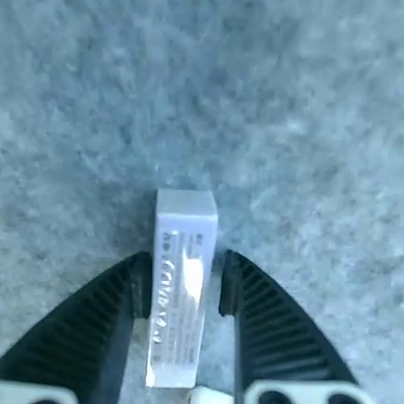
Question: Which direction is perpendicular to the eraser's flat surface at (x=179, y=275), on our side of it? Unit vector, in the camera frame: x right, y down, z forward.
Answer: (0.06, 0.49, -0.87)

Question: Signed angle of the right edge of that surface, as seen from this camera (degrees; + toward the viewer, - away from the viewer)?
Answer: -1

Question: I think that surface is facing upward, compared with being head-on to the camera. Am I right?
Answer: no

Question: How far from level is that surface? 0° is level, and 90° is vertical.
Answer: 5°

